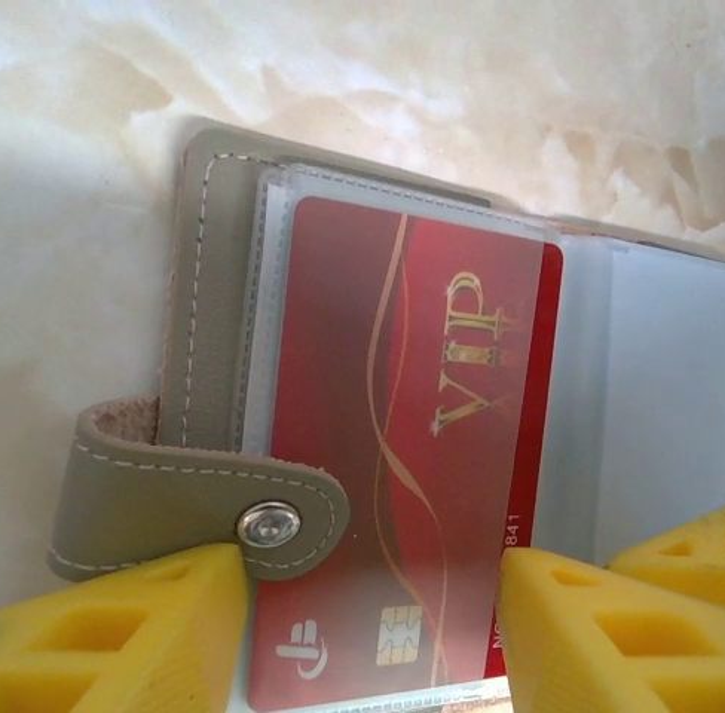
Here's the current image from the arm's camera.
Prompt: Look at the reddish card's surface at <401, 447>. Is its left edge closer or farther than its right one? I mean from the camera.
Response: Closer

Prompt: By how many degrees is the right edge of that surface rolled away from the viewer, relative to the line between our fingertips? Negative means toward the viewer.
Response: 24

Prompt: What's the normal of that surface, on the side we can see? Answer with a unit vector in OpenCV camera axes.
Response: (0.39, 0.05, -0.92)

